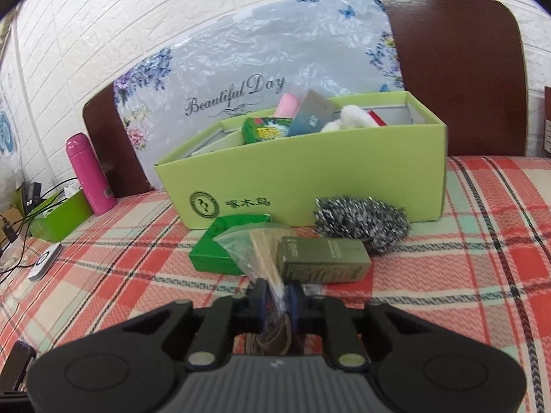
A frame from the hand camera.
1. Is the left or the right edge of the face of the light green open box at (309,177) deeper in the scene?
The left edge
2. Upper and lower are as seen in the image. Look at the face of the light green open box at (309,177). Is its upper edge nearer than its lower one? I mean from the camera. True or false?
True
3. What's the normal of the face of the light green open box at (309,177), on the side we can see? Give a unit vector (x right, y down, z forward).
[-0.29, 0.58, -0.76]
